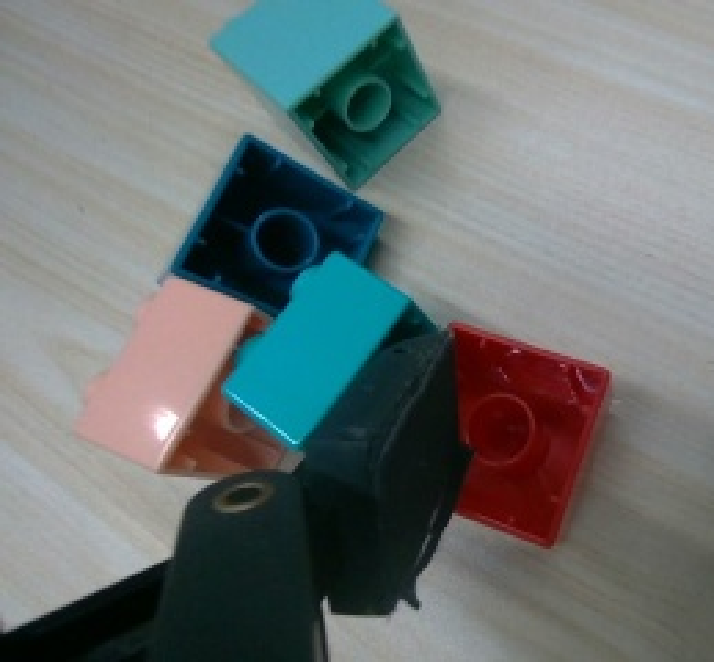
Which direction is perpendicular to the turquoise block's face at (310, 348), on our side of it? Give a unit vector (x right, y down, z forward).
[-0.37, -0.32, -0.87]
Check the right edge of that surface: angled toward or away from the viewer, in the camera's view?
Toward
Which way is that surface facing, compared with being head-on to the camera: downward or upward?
Up
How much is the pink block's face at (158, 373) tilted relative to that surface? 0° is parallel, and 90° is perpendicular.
1 degree
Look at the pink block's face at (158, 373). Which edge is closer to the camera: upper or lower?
Lower
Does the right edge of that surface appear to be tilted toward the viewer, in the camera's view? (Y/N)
Y
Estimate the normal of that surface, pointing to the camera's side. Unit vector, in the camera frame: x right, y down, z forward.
[-0.37, -0.30, -0.88]
